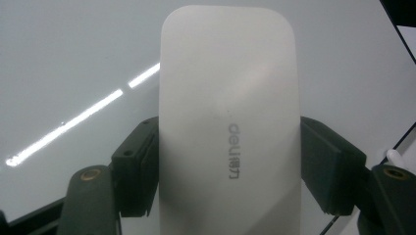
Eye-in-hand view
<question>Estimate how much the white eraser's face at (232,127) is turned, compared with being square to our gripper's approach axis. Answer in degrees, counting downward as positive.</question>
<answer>-22</answer>
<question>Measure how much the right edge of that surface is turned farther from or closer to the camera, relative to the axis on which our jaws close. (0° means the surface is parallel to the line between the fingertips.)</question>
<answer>4° farther</answer>
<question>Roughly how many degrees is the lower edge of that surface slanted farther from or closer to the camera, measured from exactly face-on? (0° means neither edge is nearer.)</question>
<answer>2° closer</answer>
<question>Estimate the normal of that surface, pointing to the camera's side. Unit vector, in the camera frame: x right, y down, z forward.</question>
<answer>(0.07, -0.08, -0.99)</answer>
